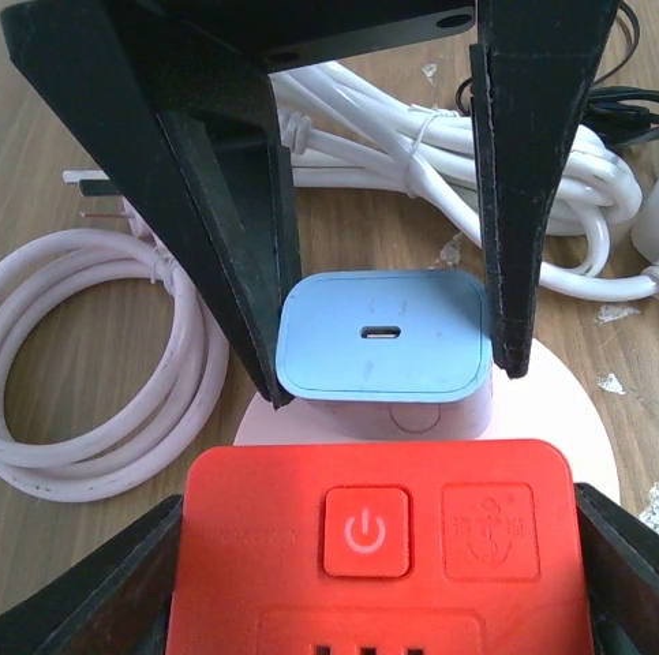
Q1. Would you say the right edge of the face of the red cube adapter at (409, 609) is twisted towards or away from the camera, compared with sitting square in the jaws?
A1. towards the camera

